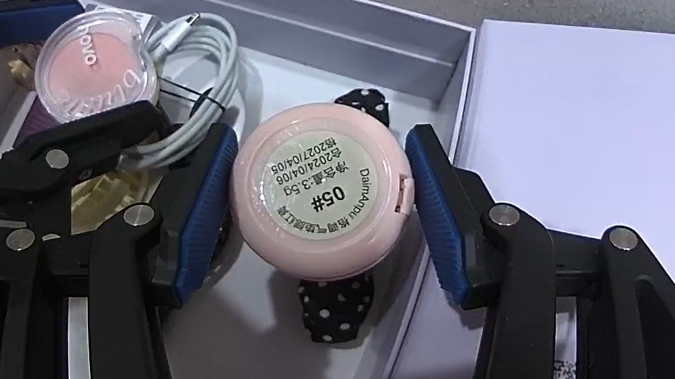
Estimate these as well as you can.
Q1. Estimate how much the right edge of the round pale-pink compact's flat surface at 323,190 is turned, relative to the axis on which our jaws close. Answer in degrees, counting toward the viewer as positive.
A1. 6

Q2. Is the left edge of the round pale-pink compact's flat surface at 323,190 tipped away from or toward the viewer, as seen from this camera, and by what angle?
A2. 6 degrees away

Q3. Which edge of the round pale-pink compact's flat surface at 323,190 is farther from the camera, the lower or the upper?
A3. upper

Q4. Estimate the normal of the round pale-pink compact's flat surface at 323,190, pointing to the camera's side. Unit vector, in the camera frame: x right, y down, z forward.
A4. (-0.07, -0.23, -0.97)

